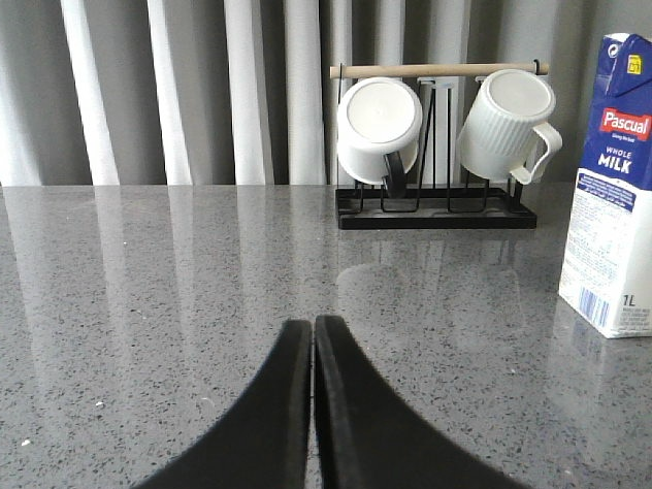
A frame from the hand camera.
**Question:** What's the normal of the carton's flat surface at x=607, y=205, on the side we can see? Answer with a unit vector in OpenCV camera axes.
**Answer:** [-0.99, 0.01, -0.12]

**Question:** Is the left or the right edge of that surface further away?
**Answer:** Left.

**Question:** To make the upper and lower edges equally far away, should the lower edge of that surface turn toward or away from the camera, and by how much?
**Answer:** Turn it 1 degree away from the camera.

